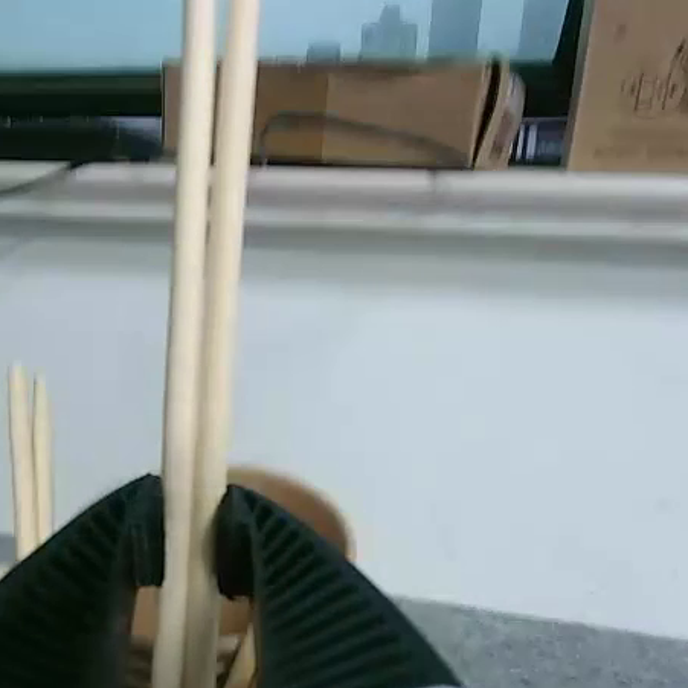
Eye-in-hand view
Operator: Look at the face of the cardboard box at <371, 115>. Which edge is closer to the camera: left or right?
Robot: Right.
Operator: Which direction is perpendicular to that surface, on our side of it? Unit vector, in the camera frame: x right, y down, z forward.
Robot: (-0.34, 0.26, -0.91)
